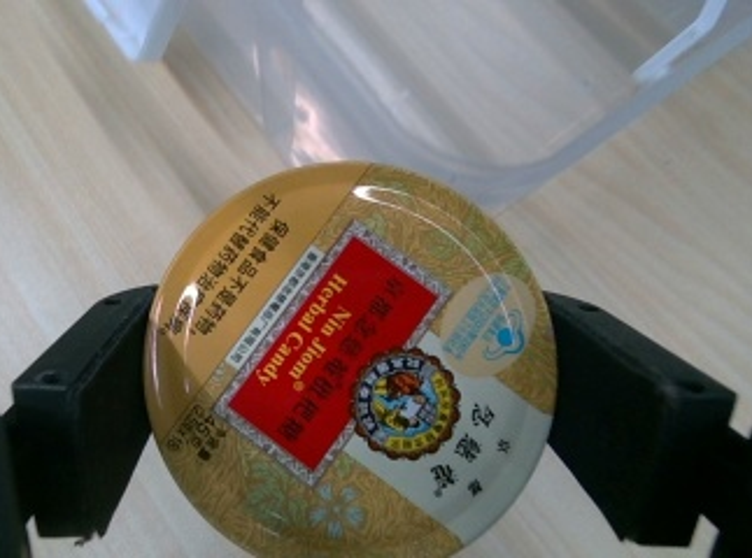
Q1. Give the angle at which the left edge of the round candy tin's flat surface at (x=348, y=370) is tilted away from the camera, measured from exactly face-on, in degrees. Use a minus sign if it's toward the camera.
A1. -6

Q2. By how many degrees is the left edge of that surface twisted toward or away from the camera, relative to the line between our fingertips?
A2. 1 degree away

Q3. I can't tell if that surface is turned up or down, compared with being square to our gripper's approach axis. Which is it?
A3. Up

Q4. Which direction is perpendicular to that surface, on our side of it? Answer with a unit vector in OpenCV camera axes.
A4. x=0.16, y=-0.13, z=-0.98

